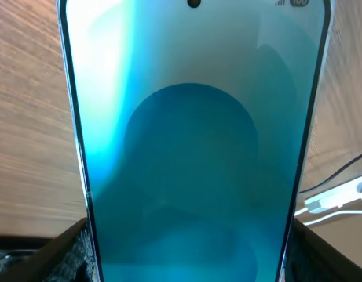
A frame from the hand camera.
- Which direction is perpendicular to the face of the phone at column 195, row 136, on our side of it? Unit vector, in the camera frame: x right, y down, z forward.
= (-0.03, 0.32, -0.95)
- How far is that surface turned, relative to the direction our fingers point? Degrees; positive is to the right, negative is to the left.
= 1
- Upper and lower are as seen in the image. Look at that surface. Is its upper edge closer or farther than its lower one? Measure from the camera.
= closer
